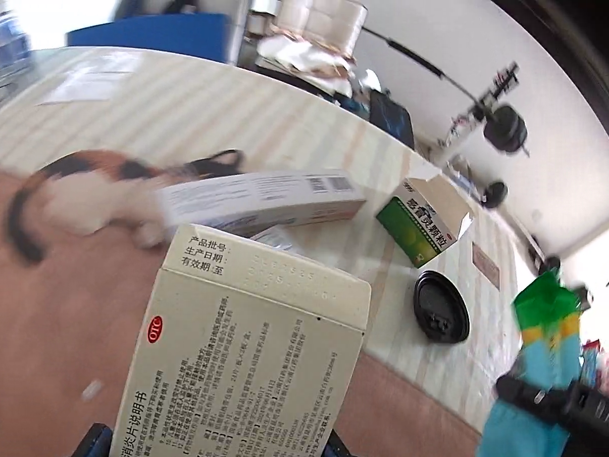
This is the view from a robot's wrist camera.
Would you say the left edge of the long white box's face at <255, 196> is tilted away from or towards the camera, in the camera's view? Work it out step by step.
Normal (right, down, forward): (0.36, -0.56, -0.75)
Result: Towards.
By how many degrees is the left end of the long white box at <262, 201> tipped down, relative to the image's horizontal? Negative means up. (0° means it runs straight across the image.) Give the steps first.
Ends: left <160, 215>; right <365, 196>
Result: 5
